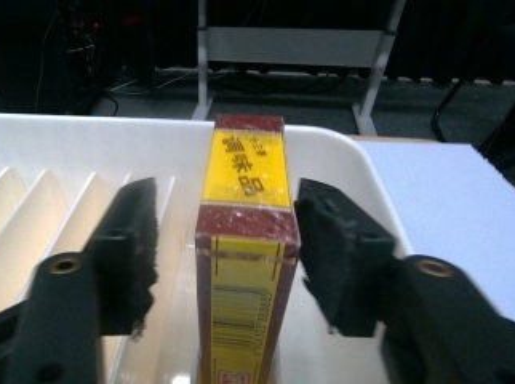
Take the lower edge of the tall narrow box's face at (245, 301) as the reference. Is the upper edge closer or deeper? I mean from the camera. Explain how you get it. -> Normal (right, down, forward): (0.03, 0.61, -0.79)
Result: closer
